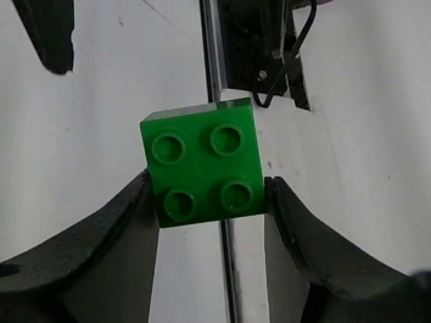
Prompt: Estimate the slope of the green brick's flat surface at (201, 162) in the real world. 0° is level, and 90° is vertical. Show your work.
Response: Normal (right, down, forward): x=-0.07, y=0.20, z=-0.98
Up: x=0.38, y=-0.38, z=-0.84
Result: 44 deg

